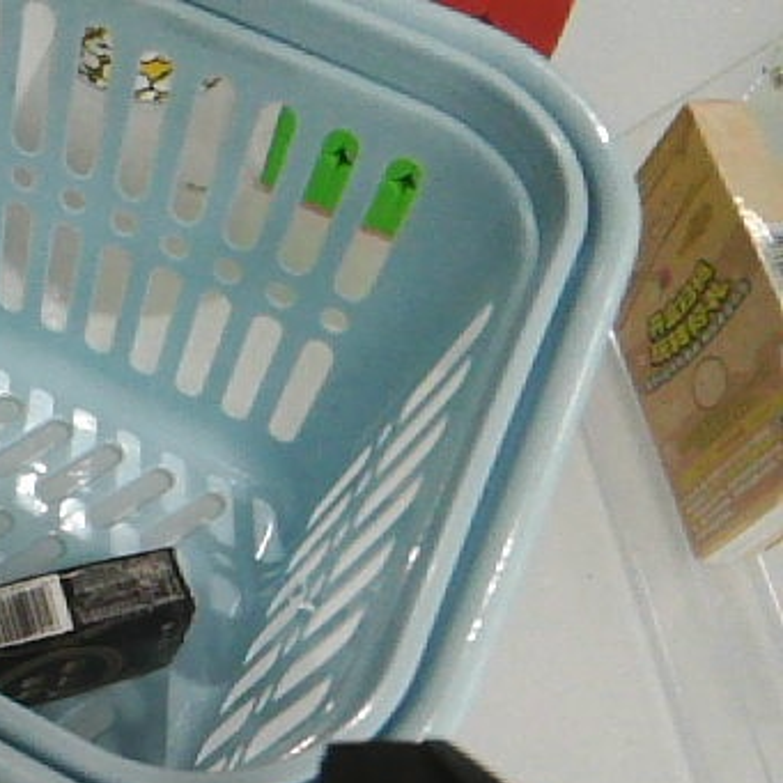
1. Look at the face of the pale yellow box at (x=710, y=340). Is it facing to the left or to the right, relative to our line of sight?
left
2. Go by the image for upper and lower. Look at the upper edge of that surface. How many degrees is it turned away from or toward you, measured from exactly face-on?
away by 3°
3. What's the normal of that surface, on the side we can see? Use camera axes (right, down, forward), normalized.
(-0.92, -0.01, -0.39)
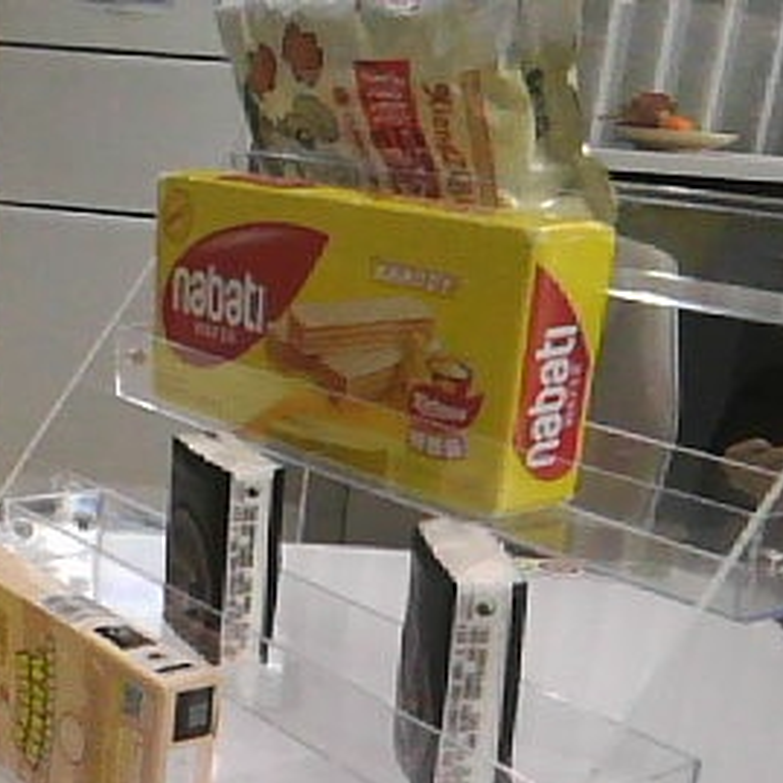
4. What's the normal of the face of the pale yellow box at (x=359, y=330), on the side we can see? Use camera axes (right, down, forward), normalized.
(-0.72, 0.09, -0.69)
